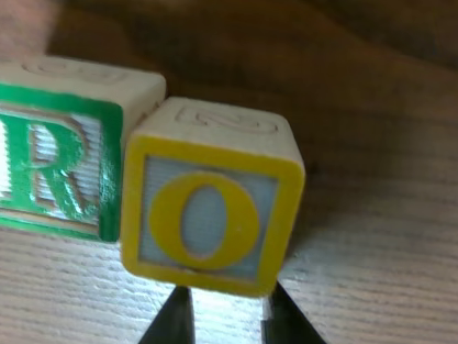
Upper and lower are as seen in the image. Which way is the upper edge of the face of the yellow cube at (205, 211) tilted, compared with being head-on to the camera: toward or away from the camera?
toward
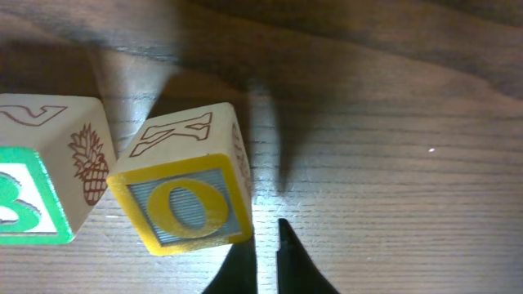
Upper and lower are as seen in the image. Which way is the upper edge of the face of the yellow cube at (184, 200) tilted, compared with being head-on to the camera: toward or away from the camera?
toward
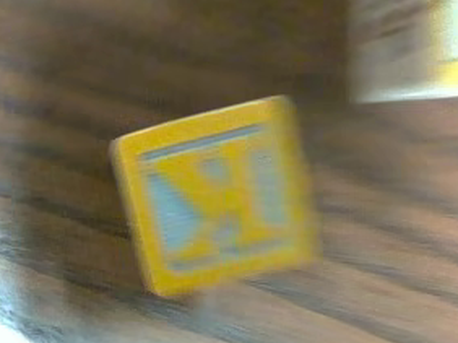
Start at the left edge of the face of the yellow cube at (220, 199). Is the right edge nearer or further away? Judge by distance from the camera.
further away
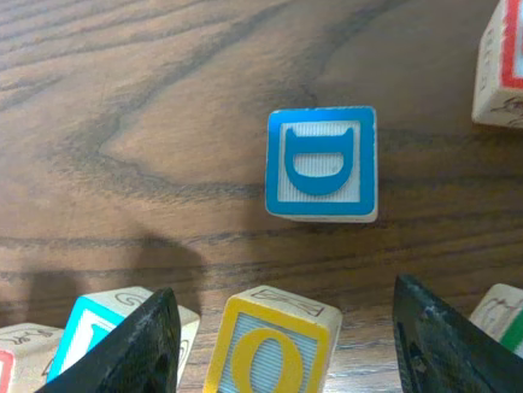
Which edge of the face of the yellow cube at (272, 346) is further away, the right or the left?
the left edge
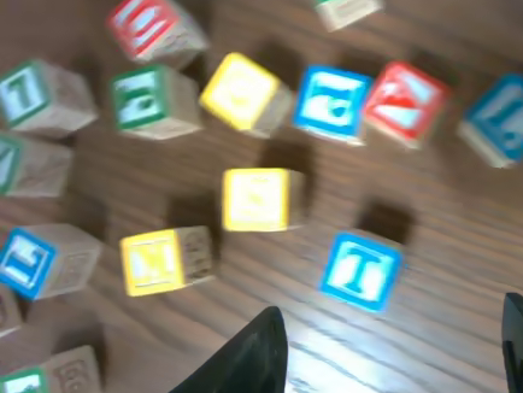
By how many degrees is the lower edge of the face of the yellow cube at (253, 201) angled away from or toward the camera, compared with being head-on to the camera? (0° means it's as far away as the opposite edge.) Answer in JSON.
{"direction": "away", "degrees": 2}
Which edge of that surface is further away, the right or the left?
the left edge
